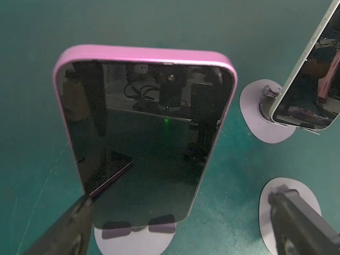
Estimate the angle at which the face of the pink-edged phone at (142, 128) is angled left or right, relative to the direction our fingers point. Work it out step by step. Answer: Normal (right, down, forward): [0.09, 0.77, -0.63]
Fingers: [0.05, -0.60, 0.80]
Result: 7 deg right
